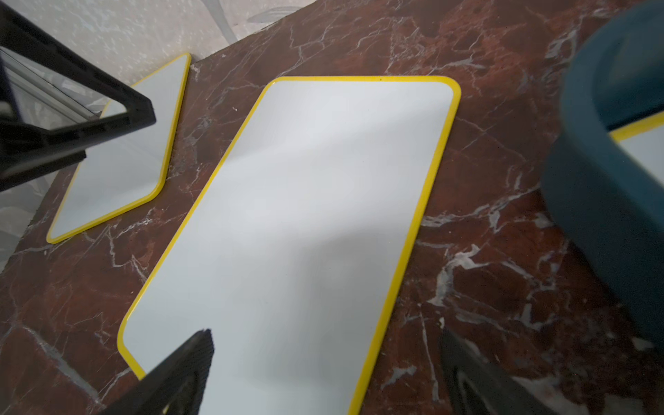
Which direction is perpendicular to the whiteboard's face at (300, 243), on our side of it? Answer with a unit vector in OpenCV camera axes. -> x=-0.32, y=-0.43, z=-0.85
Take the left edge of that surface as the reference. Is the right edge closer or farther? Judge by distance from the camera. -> closer
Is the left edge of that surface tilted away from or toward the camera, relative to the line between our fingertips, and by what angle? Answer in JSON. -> {"direction": "away", "degrees": 20}
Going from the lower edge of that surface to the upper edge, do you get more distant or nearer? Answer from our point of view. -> more distant
